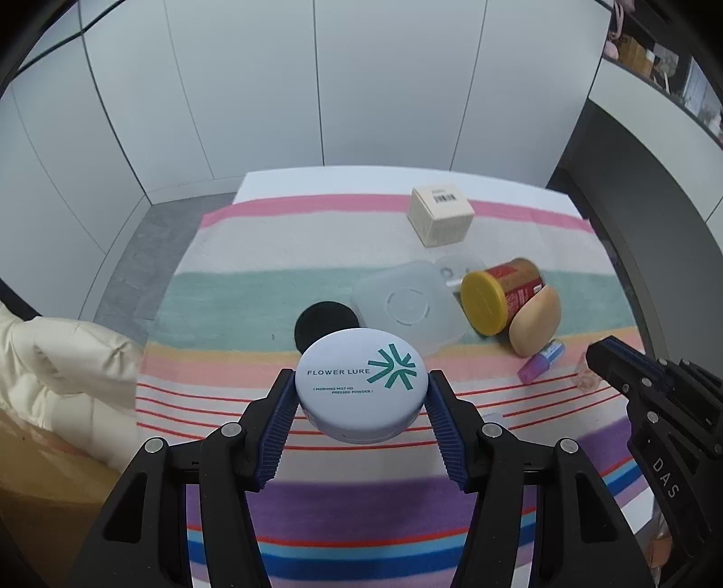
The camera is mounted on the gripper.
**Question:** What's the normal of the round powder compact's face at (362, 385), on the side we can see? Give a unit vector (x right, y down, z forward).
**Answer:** x=0.02, y=-0.70, z=-0.71

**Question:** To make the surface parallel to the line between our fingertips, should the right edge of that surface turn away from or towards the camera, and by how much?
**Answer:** 0 deg

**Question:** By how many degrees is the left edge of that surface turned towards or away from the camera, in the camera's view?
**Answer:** towards by 2 deg

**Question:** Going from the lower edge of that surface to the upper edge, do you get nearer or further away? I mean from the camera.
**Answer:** further away

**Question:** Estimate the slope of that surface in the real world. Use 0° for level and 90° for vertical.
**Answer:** 13 deg

